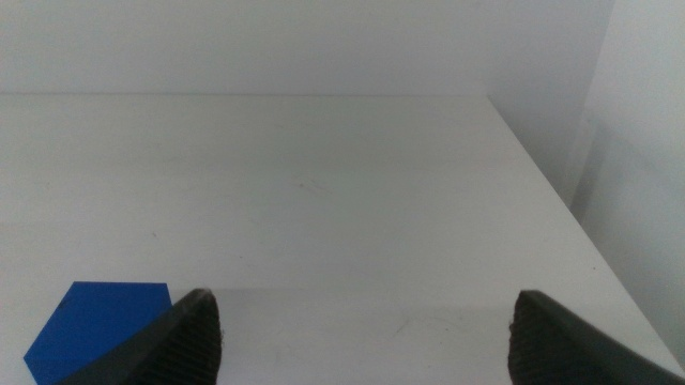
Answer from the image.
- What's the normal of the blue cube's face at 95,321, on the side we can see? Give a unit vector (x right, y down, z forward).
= (0.00, -0.84, -0.54)
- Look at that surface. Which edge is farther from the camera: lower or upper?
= upper
